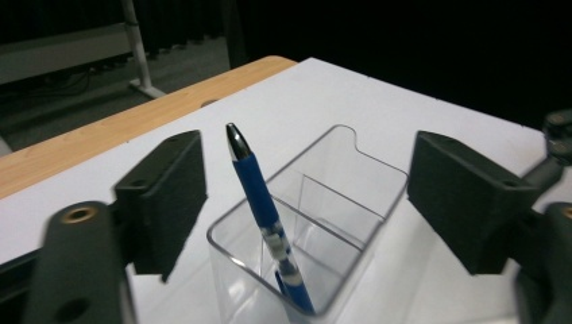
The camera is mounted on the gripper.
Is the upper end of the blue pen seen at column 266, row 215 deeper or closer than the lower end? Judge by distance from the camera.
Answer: Closer.
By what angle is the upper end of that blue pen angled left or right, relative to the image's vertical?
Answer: 22 degrees left.
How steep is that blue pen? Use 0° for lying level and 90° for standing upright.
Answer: 64 degrees.
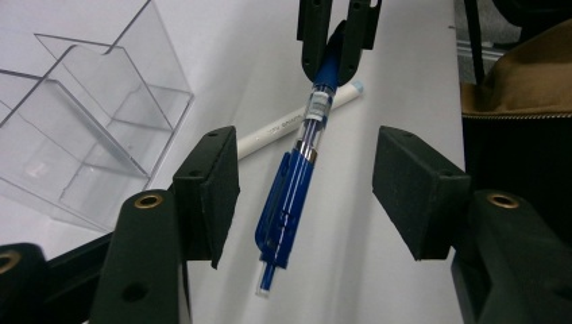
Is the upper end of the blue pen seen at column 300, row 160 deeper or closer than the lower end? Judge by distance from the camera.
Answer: Deeper.
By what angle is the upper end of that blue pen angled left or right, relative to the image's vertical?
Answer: 17 degrees right.
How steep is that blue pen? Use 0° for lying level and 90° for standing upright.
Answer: 2 degrees.
